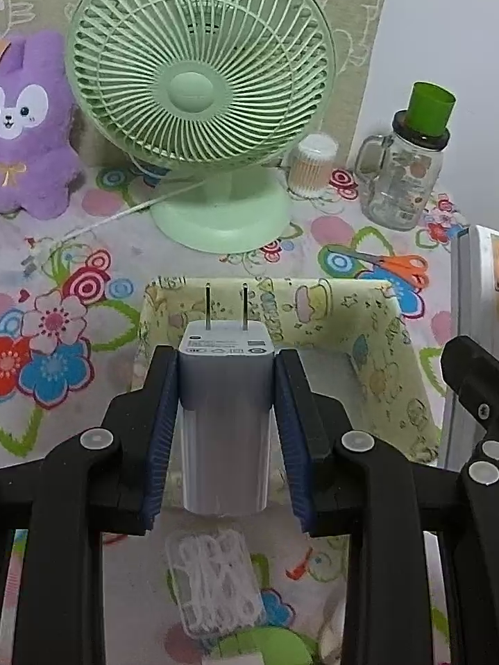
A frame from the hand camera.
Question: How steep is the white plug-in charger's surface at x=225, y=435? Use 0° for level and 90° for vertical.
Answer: 55°

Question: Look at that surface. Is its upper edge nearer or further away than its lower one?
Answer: nearer

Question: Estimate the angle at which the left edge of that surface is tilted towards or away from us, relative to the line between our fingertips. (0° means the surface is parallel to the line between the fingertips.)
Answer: 2° away from us

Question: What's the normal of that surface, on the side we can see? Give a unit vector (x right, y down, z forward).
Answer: [0.04, 0.37, -0.93]

